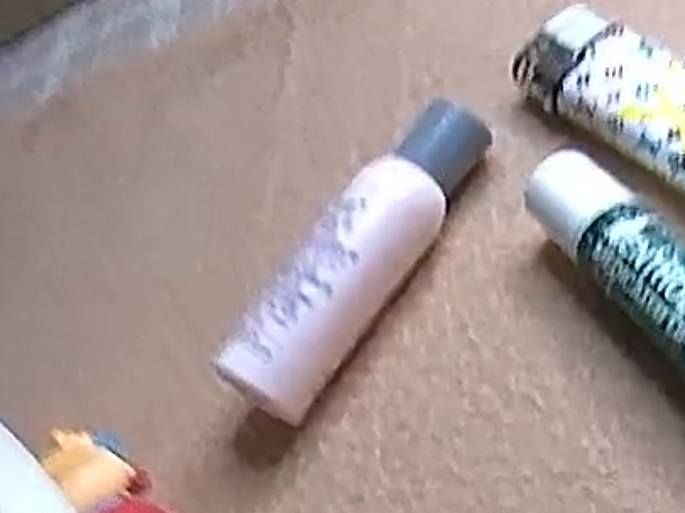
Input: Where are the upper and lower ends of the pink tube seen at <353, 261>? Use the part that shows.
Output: <473, 113> and <238, 413>
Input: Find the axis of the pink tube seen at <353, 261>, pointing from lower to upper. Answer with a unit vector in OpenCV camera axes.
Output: x=0.59, y=-0.77, z=0.25
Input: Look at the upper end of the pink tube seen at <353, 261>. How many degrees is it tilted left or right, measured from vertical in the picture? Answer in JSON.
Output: {"direction": "right", "degrees": 38}
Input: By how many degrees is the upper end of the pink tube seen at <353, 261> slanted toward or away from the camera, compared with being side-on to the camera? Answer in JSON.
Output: {"direction": "away", "degrees": 15}
